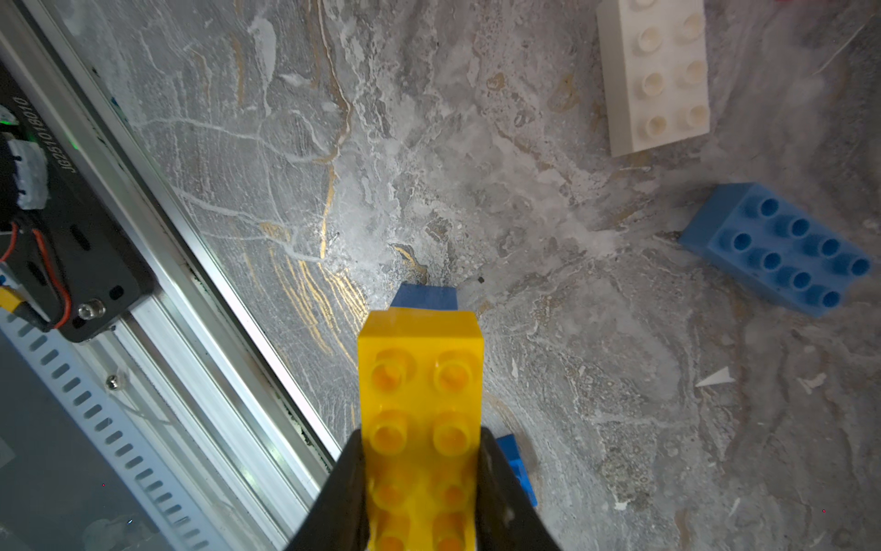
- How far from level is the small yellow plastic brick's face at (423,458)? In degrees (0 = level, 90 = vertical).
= 7°
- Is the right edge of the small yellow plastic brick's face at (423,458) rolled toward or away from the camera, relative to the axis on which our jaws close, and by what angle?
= Toward by 1°
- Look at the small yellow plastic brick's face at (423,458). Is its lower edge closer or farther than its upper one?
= Farther
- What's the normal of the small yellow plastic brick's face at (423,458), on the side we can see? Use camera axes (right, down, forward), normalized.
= x=0.03, y=0.12, z=-0.99
